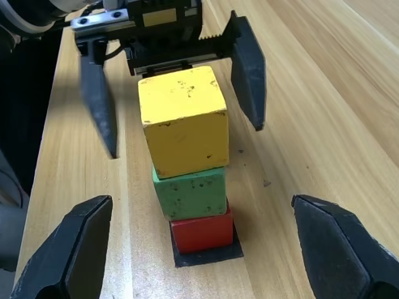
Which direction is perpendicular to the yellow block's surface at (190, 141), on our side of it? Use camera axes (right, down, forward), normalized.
[0.17, 0.66, -0.74]
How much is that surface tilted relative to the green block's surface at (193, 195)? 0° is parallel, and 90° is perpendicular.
2°
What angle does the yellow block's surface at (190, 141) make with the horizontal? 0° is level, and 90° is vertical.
89°
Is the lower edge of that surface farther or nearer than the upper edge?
Farther
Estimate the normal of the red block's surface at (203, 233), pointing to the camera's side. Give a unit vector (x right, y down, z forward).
[0.23, 0.63, -0.75]
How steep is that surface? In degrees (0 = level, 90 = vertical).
87°
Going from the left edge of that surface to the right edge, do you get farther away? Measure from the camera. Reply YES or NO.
YES
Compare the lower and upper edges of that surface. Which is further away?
The lower edge
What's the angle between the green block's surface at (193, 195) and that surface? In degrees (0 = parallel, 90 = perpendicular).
6°
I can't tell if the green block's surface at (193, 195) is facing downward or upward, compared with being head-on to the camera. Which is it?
Downward
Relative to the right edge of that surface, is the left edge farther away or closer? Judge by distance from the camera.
Closer
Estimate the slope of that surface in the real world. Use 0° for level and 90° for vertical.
90°
